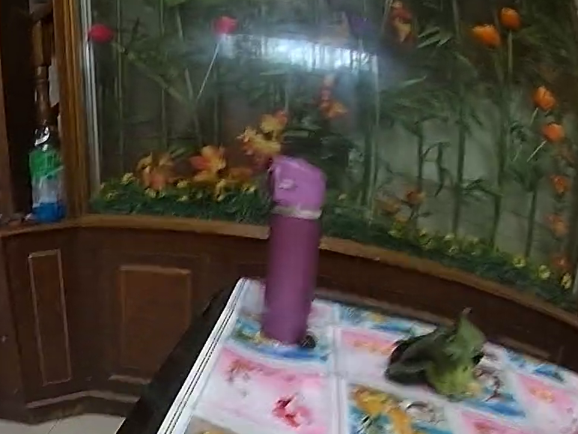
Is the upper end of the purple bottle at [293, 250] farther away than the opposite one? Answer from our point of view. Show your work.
Ends: upper [298, 158]; lower [282, 343]
Axis, lower to upper (right, down, forward): [0.10, -0.98, -0.16]
Result: No.
